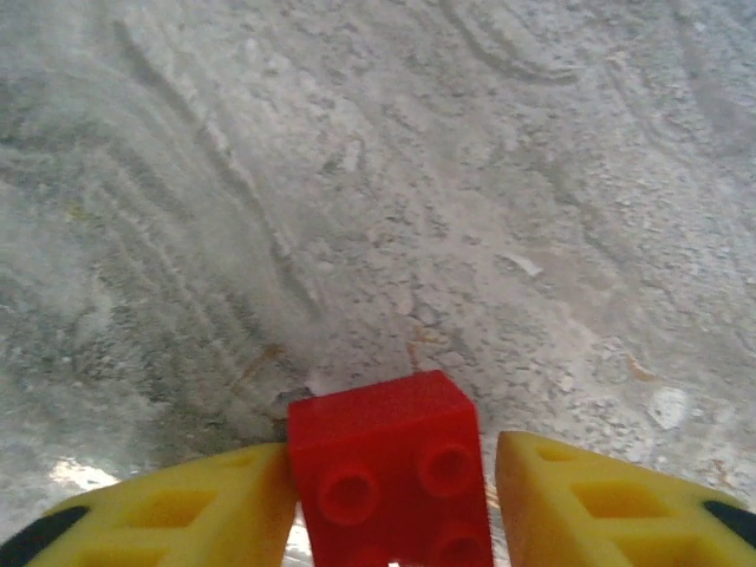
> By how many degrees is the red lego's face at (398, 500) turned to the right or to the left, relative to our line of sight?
Right by 11 degrees
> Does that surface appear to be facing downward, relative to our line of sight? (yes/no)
Yes
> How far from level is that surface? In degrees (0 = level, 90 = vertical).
5 degrees
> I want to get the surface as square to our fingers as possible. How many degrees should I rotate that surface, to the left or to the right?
Turn it left by 9 degrees
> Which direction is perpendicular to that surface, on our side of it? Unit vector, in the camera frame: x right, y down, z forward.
[0.12, 0.11, -0.99]
